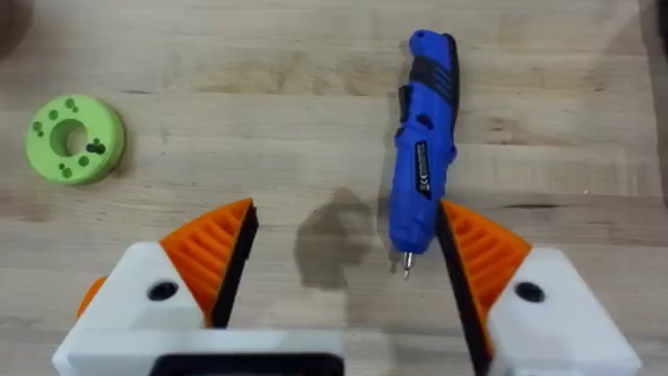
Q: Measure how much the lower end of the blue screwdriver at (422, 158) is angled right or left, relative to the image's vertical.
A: Left by 8°.
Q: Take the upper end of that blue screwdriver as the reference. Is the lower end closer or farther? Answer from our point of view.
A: Closer.
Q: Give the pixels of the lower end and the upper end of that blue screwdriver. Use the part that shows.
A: (405, 278) and (441, 31)
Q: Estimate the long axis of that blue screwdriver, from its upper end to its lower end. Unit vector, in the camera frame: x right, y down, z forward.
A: [-0.17, 0.98, -0.12]
